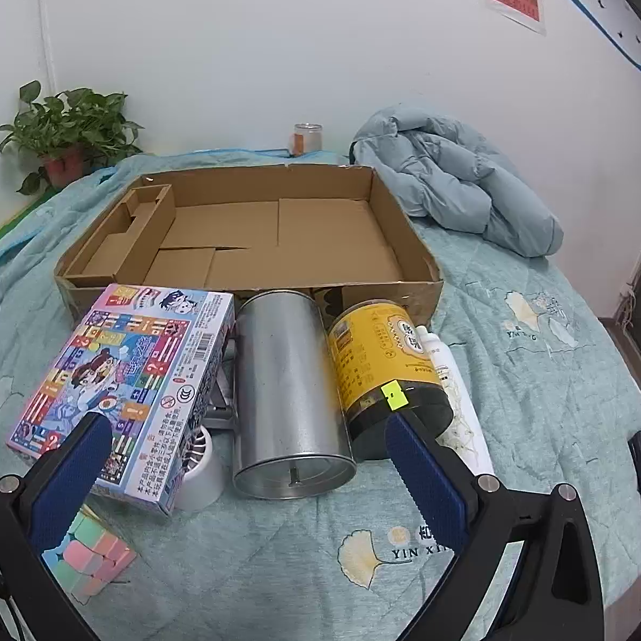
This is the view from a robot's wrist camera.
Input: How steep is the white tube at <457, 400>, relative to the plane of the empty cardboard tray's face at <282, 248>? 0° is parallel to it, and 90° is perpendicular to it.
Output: 1°
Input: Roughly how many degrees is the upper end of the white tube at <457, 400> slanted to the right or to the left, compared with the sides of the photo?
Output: 18° to the left
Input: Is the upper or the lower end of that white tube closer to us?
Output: The lower end
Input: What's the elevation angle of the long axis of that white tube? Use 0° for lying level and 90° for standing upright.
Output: 1°
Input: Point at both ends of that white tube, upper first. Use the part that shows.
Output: <427, 322> and <479, 480>
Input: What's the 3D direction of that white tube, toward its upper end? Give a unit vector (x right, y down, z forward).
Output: (-0.10, -0.69, 0.72)
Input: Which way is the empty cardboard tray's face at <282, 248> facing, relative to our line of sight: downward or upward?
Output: Upward
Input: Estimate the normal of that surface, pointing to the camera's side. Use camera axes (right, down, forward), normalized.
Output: (0.07, -0.71, -0.70)
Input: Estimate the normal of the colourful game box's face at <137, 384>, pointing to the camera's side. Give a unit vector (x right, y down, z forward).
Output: (0.11, -0.73, -0.67)
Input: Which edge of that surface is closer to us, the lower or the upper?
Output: The lower edge
